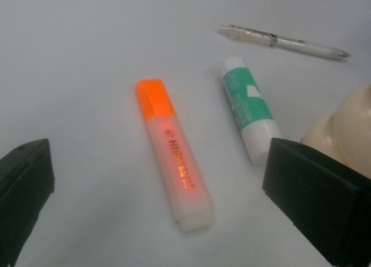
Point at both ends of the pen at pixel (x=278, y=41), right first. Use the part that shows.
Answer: (x=348, y=57) and (x=220, y=28)
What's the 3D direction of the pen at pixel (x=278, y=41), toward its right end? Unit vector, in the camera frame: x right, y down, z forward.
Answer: (0.96, 0.22, 0.19)
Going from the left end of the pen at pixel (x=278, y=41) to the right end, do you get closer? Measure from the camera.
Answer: No
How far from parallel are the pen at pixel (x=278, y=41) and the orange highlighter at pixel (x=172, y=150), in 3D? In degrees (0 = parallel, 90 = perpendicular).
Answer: 67°
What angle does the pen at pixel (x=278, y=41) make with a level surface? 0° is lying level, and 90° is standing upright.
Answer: 0°
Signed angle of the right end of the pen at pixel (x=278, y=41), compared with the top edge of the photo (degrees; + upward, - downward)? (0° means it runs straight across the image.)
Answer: -12
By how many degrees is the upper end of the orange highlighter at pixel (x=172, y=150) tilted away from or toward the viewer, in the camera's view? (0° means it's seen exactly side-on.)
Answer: 28° away from the viewer
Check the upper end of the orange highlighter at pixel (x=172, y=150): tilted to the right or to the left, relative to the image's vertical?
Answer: To the left
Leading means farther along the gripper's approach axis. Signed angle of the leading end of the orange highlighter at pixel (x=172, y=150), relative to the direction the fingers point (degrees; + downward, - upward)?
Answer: -40
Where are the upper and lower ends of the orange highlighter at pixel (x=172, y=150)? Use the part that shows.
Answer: (x=147, y=78) and (x=199, y=228)
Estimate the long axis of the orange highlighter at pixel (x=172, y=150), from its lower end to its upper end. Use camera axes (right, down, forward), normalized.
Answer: (-0.31, -0.82, 0.47)
